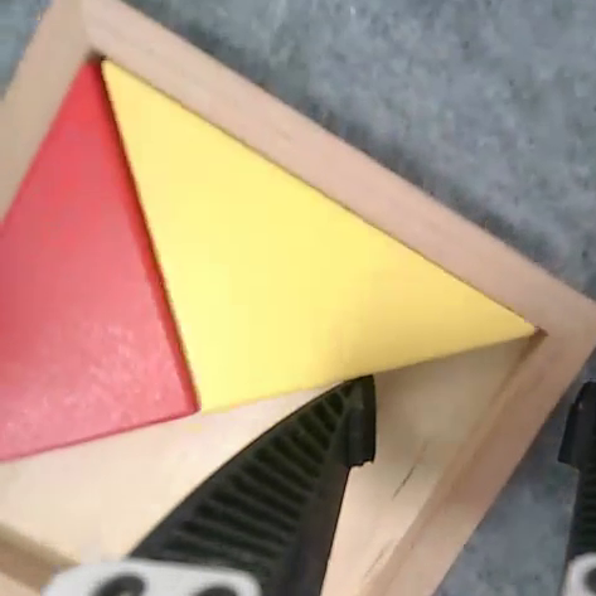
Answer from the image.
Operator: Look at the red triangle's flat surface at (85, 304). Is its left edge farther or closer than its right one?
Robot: Farther.
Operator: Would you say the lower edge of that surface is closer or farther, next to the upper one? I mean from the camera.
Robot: Farther.
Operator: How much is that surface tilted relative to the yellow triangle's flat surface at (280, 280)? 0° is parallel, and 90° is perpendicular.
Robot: 2°.
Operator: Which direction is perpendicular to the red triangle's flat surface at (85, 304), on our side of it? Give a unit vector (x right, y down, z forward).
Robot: x=-0.19, y=0.16, z=-0.97
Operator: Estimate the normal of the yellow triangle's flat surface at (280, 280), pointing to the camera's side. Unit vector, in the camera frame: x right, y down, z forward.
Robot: x=-0.17, y=0.18, z=-0.97
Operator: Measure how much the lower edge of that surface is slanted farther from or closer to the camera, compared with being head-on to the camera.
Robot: Farther from the camera by 9°.
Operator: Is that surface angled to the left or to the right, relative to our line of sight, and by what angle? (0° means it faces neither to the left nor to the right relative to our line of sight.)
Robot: To the left by 12°.
